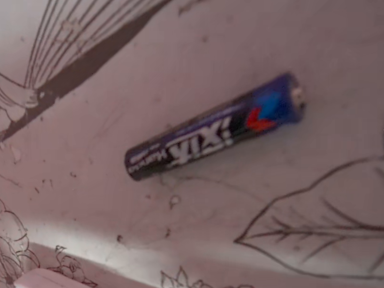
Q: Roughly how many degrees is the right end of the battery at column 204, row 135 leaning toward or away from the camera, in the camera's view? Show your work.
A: Ends: right column 303, row 92; left column 126, row 170
Axis, left to right (right, down, forward): x=0.85, y=-0.32, z=-0.43
Result: Toward by 25 degrees
